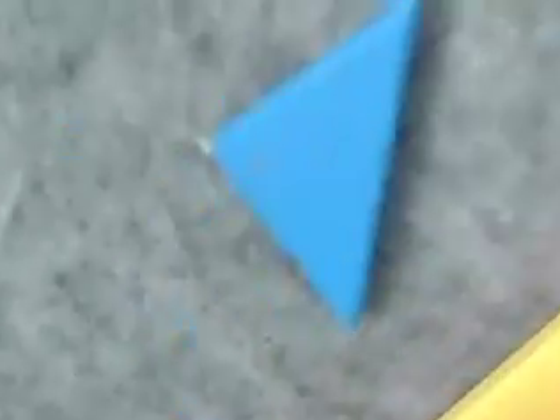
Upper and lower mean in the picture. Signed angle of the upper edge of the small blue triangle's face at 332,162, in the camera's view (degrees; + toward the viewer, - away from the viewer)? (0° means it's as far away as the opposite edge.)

14

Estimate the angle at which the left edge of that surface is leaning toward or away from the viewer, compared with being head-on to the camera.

away from the viewer by 12 degrees

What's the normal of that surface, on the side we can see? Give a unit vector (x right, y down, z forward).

(-0.26, 0.29, -0.92)

